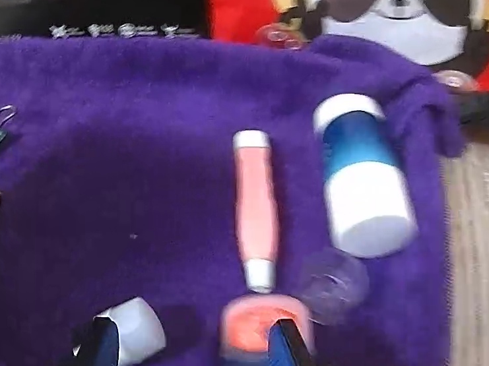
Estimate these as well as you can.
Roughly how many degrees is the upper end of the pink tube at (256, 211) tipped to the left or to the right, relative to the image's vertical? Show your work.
Ends: upper (251, 130); lower (259, 292)
Result: 3 degrees to the left
